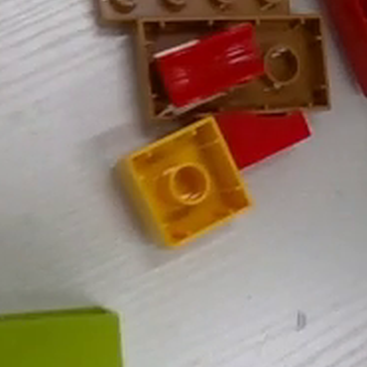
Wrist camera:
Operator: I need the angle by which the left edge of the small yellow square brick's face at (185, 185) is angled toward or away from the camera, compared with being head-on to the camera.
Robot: toward by 8°
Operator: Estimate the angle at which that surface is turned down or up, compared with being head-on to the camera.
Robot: up by 5°
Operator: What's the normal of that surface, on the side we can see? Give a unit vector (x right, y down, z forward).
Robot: [0.13, -0.09, -0.99]
